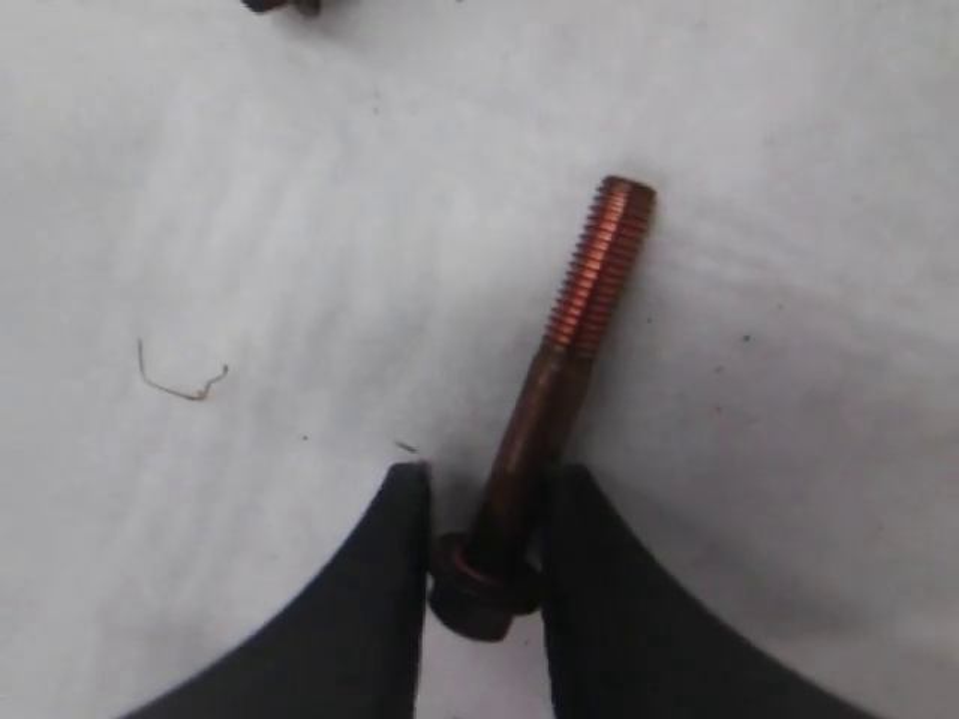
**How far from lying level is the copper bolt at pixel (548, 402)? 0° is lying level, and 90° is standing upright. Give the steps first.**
Ends: upper (631, 180); lower (461, 634)
Axis, lower to upper (right, down, forward): x=0.34, y=-0.93, z=-0.15
Up: x=-0.15, y=0.19, z=-0.97
Result: 5°.

